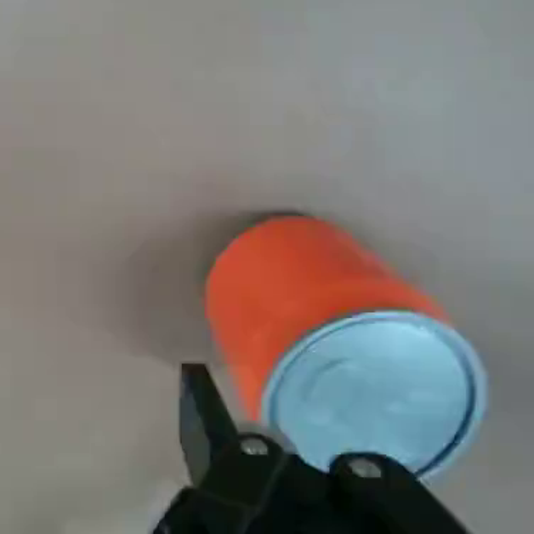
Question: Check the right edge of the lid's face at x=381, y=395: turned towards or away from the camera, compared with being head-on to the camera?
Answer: away from the camera

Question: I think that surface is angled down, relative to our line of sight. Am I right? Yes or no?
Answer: yes

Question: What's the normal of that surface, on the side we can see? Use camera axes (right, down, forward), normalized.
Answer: [0.29, 0.35, -0.89]

